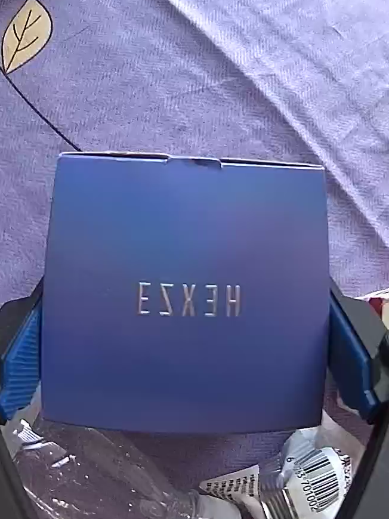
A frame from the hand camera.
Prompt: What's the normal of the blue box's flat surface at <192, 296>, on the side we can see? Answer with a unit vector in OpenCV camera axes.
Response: x=0.08, y=-0.08, z=-0.99

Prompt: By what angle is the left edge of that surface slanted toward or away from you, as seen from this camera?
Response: toward by 4 deg

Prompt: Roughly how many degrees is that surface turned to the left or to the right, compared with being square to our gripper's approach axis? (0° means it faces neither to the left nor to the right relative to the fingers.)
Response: right by 3 deg

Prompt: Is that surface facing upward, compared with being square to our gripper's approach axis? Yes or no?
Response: yes

